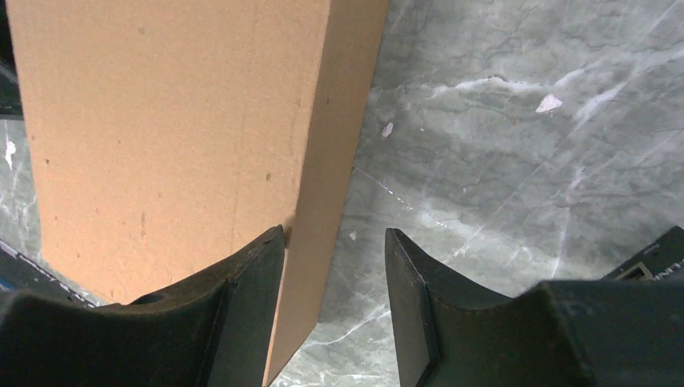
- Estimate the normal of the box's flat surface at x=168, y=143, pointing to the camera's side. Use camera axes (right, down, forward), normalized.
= (-0.40, 0.27, -0.87)
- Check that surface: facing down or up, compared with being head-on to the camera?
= Down.
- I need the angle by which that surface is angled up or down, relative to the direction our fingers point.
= 33° up.
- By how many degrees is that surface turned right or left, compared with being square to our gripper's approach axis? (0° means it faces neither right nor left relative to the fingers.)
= 26° left.
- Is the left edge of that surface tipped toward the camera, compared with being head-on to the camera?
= No.
